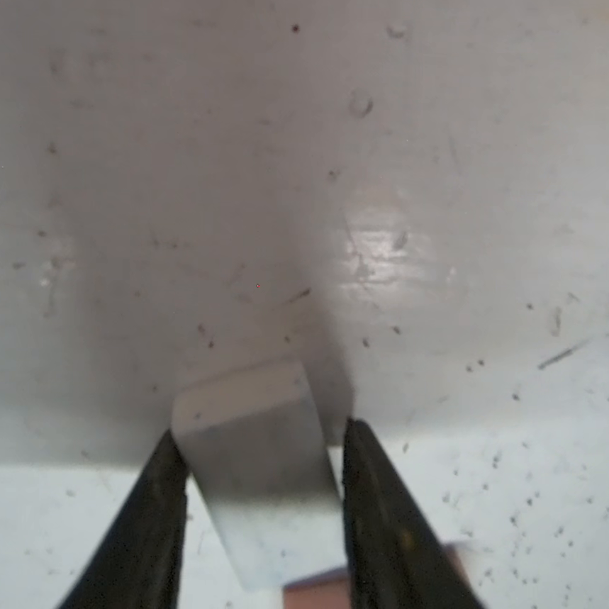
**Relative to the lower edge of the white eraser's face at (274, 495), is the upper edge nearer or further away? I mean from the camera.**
nearer

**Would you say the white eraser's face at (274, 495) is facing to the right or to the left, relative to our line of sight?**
to the right

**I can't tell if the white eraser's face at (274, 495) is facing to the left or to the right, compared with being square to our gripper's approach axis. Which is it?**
to the right

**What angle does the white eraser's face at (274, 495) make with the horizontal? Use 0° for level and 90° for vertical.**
5°

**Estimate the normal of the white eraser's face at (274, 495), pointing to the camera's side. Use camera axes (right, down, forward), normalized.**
[0.22, 0.56, -0.80]

